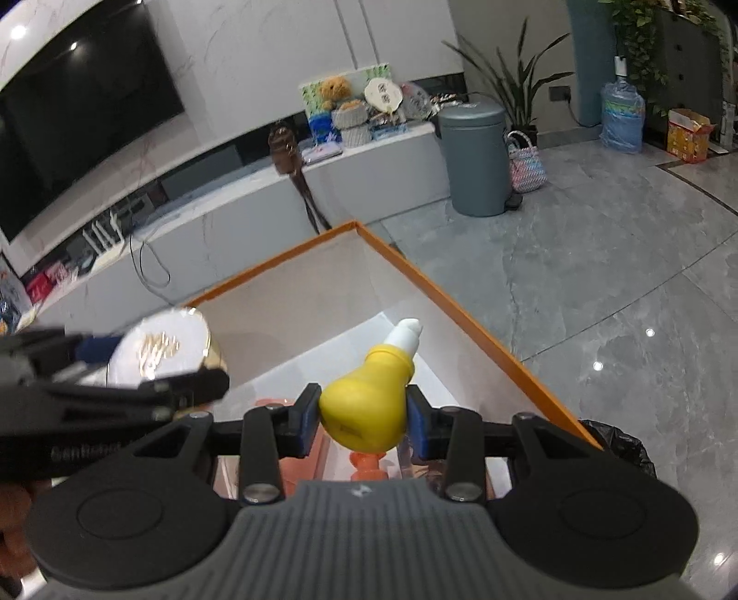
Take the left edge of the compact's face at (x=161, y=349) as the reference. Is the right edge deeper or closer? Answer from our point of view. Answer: closer
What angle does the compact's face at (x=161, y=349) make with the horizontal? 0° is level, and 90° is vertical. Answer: 11°
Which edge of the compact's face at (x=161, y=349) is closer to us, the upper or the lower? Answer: the lower edge
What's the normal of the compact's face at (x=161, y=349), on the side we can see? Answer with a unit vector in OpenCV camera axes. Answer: (-0.08, -0.71, -0.70)
